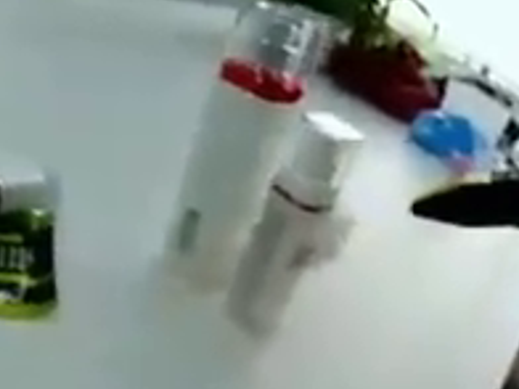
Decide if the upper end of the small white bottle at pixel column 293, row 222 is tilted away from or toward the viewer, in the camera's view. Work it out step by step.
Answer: Ends: upper column 338, row 118; lower column 244, row 326
Axis, lower to upper (right, down, forward): x=0.36, y=-0.87, z=-0.34
Result: toward
